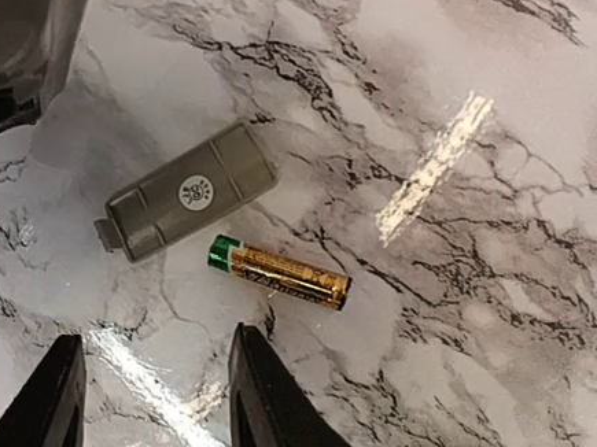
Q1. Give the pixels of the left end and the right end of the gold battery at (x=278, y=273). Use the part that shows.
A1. (x=209, y=249) and (x=348, y=295)

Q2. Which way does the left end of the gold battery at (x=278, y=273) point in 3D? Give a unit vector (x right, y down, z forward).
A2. [-0.95, -0.30, 0.09]

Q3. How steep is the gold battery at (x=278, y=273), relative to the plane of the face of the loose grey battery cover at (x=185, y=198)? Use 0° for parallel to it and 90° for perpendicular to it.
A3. 2 deg

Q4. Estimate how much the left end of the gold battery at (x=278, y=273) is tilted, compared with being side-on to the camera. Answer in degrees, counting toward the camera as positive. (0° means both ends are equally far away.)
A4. -5

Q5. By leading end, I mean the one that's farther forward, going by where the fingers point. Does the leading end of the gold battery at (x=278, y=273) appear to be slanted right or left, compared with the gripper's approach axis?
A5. left

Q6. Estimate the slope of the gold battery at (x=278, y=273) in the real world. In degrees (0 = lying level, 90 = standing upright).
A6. 1 deg

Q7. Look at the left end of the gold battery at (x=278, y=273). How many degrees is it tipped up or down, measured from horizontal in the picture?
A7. up by 18 deg

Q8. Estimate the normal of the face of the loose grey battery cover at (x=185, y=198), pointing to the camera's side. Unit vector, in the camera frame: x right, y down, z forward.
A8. [-0.12, -0.03, -0.99]

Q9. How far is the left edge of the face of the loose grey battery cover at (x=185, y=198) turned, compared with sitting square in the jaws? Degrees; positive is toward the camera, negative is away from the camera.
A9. -25

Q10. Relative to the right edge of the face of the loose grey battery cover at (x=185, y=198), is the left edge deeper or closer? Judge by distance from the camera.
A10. deeper

